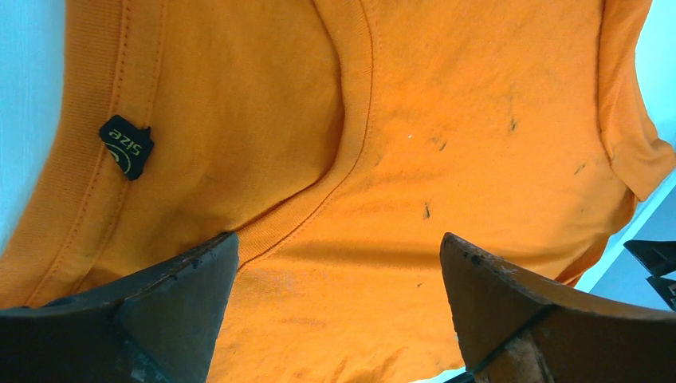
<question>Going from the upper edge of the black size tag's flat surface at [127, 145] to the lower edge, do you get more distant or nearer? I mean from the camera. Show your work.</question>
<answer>Normal (right, down, forward): x=0.56, y=0.41, z=-0.72
Result: More distant.</answer>
